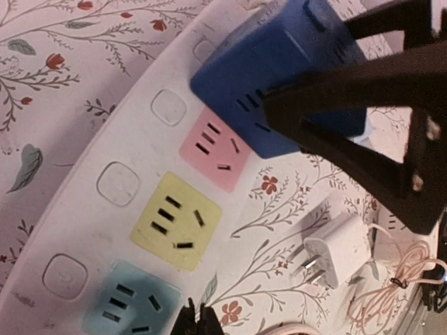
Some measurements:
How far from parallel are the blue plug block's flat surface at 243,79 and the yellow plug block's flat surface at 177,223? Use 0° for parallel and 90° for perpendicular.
89 deg
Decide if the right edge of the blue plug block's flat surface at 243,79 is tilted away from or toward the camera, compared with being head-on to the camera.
Toward
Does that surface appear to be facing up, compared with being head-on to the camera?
No
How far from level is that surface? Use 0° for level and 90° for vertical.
88 deg
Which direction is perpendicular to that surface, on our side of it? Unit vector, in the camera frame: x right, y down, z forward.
(-0.47, 0.73, -0.50)
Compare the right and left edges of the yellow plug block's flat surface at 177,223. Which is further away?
Right
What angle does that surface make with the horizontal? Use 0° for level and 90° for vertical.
7 deg
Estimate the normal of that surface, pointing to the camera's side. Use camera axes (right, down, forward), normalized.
(0.57, -0.16, -0.81)
